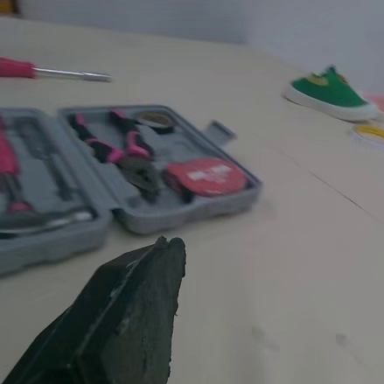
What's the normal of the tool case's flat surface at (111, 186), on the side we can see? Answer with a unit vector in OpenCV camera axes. (0.04, -0.83, -0.56)
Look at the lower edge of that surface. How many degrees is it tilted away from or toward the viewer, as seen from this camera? 57° toward
